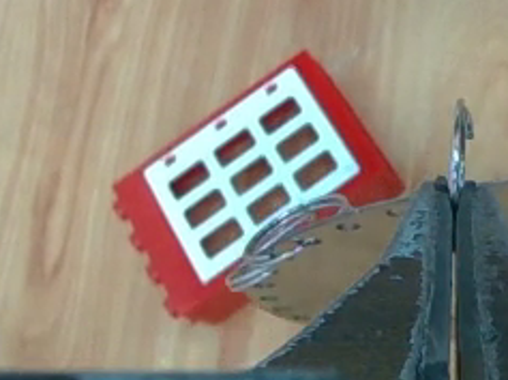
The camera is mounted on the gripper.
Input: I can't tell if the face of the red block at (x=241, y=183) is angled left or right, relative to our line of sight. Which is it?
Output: Left.
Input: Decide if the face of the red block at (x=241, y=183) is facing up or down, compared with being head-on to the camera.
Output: Up.
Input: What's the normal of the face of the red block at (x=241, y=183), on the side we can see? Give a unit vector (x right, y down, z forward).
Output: [-0.38, -0.25, -0.89]
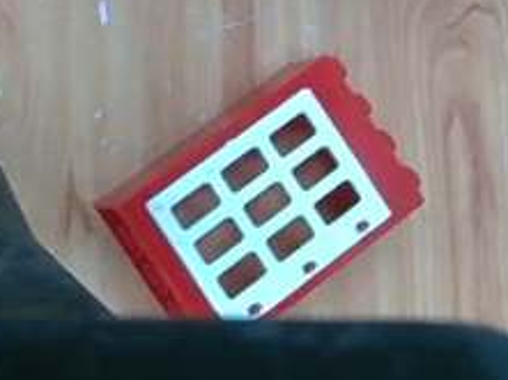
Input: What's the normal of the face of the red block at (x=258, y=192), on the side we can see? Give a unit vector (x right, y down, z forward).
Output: [0.39, -0.01, -0.92]
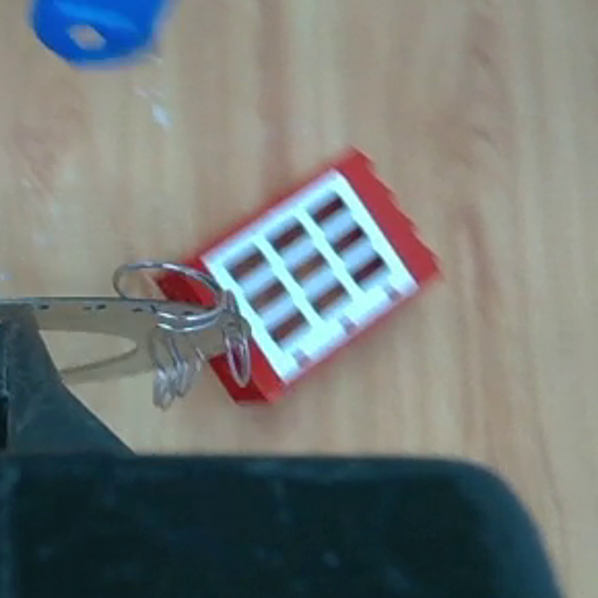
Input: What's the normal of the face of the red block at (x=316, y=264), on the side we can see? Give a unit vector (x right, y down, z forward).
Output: [0.45, -0.16, -0.88]
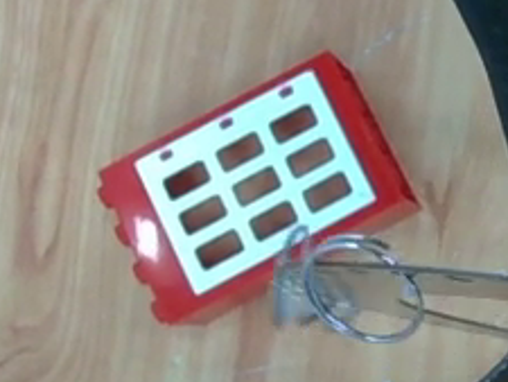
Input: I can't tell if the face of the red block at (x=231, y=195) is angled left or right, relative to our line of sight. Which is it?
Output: Left.
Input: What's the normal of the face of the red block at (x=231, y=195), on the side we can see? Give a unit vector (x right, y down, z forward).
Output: [-0.35, -0.10, -0.93]
